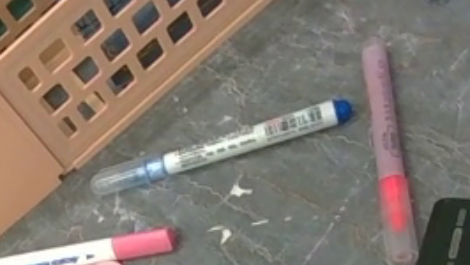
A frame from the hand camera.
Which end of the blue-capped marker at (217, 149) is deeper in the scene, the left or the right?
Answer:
left
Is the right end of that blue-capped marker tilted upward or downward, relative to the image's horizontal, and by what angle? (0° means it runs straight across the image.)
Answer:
up by 17°
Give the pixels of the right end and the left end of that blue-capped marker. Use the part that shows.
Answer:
(352, 108) and (92, 188)
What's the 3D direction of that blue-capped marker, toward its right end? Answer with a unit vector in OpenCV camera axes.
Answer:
(0.95, -0.28, -0.17)
